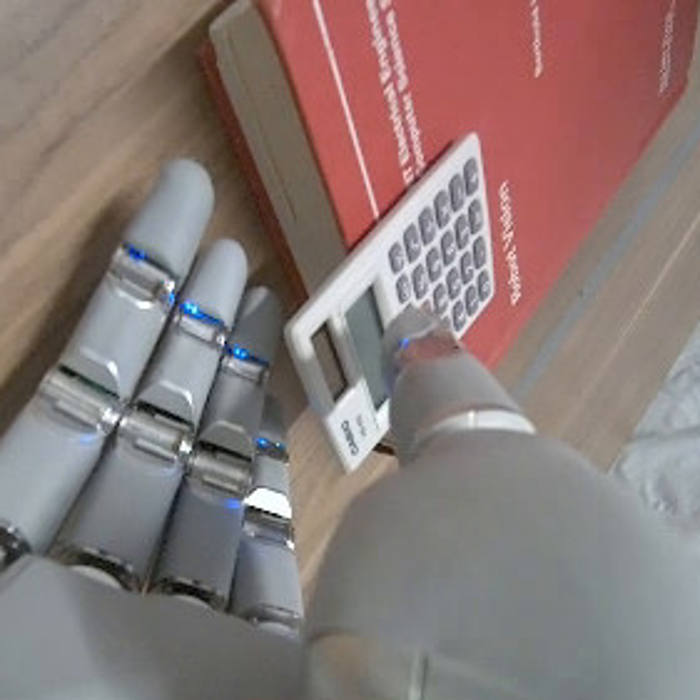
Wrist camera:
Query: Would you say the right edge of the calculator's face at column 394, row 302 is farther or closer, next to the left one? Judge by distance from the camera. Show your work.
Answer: Normal (right, down, forward): (0.75, 0.21, -0.62)
Result: Farther
